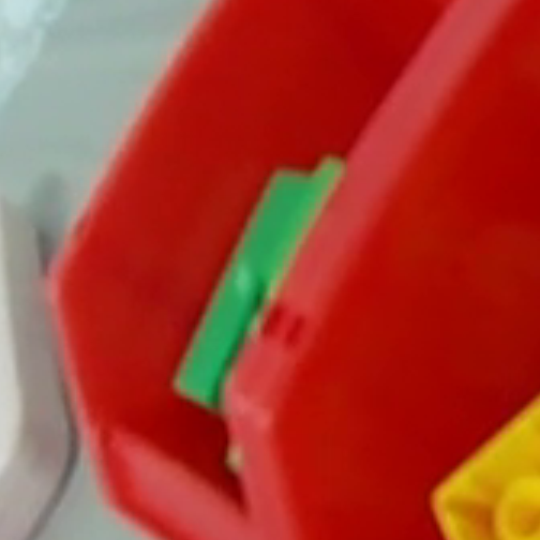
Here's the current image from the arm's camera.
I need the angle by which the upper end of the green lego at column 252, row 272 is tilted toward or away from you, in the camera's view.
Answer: 5 degrees away from me.
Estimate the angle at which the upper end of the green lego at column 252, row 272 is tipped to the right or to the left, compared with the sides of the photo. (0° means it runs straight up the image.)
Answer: 28 degrees to the right.
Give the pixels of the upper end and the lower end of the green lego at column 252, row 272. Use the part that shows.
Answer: column 324, row 147 and column 188, row 400
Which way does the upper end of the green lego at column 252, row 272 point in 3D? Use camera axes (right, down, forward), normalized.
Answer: [0.53, -0.84, 0.10]
